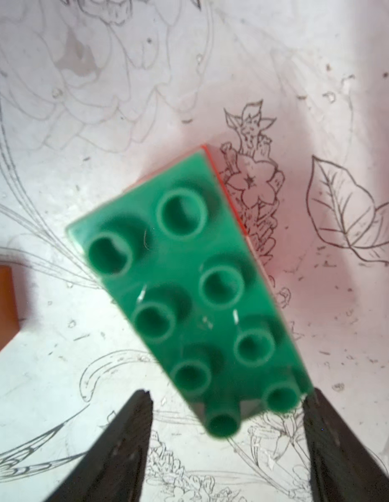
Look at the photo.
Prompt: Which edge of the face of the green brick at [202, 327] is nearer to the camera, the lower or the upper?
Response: Upper.

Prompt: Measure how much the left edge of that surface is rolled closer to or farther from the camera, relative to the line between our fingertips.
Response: 7 degrees closer.

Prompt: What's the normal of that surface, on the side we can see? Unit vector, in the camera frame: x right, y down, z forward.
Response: [0.00, 0.33, -0.94]

